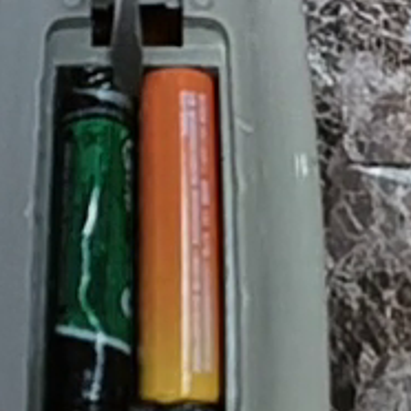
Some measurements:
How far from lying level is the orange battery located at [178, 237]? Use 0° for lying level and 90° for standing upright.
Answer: 1 degree
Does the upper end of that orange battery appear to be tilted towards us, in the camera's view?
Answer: no
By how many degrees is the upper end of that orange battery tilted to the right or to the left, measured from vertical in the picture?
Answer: 0 degrees
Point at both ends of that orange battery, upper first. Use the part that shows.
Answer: [176, 69] and [178, 405]
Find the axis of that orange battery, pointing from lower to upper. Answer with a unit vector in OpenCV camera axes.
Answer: x=-0.02, y=-0.96, z=0.29
